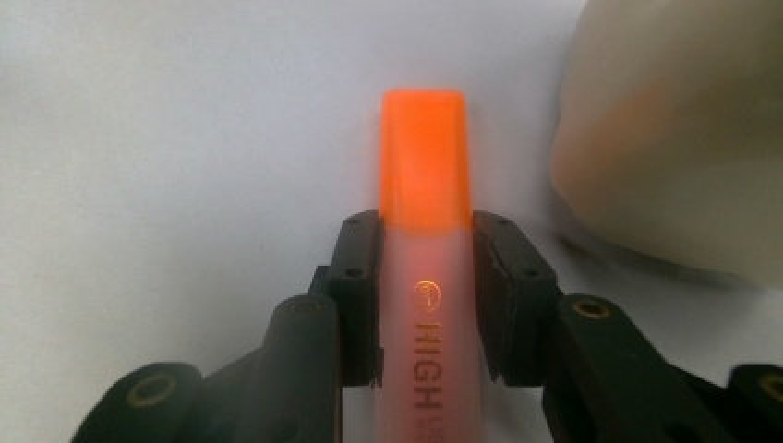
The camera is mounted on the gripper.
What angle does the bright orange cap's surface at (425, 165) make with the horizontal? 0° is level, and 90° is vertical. 9 degrees.
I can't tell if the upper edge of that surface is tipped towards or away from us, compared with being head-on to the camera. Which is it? Away.
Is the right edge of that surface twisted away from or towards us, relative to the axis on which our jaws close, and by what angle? Towards by 8 degrees.
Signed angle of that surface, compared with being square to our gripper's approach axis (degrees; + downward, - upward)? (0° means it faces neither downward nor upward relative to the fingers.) -34
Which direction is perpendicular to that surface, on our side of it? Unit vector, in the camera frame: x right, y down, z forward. x=-0.13, y=-0.28, z=-0.95
